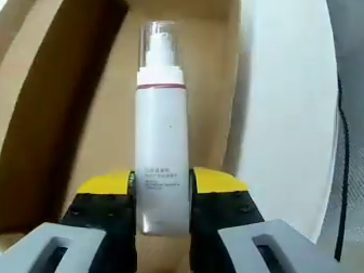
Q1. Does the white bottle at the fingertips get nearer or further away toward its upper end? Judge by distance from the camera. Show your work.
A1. Ends: upper (158, 22); lower (163, 235)
Axis, lower to upper (right, down, forward): x=-0.05, y=-0.99, z=0.12
Result: further away

